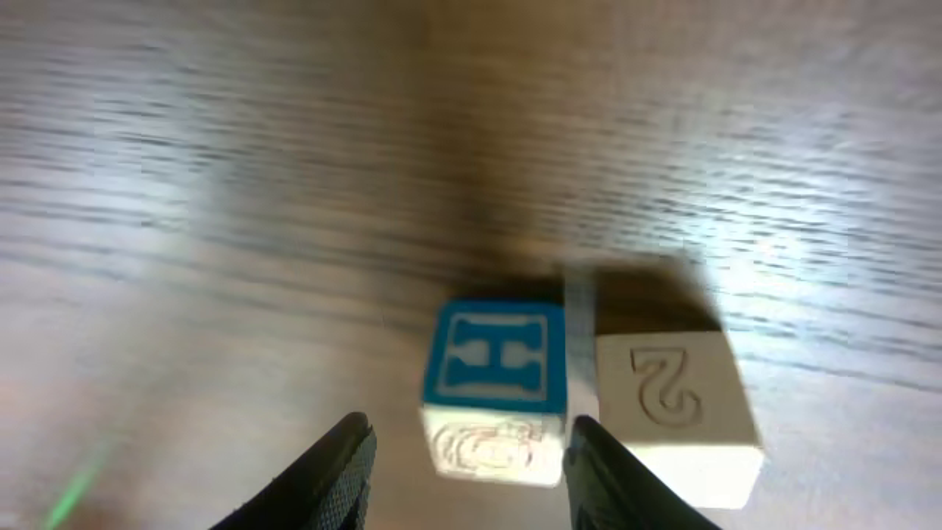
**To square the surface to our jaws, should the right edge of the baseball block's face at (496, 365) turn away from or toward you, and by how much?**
turn it 6° away from me

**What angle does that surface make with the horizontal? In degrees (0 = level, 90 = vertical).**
86°

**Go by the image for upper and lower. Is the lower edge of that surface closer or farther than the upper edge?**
closer

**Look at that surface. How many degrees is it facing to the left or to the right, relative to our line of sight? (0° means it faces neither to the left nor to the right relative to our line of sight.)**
4° to the left

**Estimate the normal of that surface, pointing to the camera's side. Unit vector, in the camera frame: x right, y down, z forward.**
(-0.10, -0.70, -0.71)

